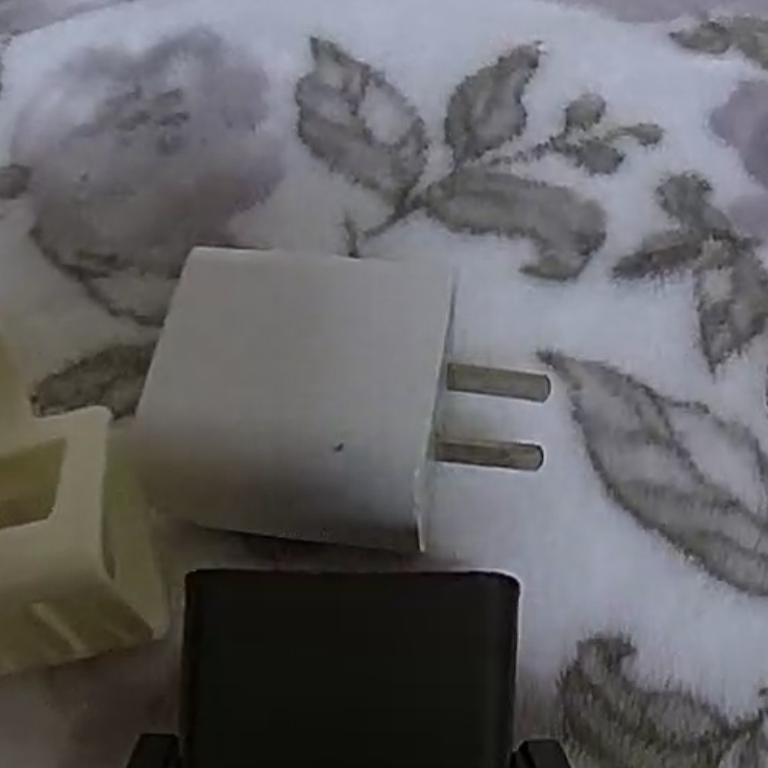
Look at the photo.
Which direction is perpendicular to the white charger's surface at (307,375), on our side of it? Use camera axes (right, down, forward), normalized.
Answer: (-0.04, -0.52, -0.85)
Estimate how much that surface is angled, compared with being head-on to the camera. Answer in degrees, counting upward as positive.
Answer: 32
